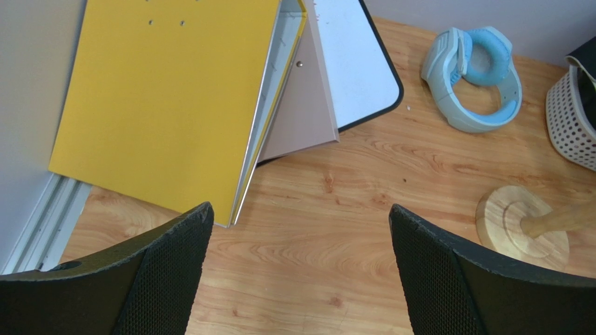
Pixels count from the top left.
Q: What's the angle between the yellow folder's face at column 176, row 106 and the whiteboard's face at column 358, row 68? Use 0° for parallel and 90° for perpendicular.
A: 3 degrees
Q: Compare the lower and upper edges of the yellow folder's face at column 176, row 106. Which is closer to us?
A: the lower edge
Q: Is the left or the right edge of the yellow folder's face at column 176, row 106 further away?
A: the left edge
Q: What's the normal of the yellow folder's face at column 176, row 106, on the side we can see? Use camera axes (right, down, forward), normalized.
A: (-0.34, -0.10, -0.93)
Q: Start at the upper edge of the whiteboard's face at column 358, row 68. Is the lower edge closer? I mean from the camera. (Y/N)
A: Y
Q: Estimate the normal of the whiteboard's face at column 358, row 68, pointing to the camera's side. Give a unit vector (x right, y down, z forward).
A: (-0.30, -0.12, -0.95)
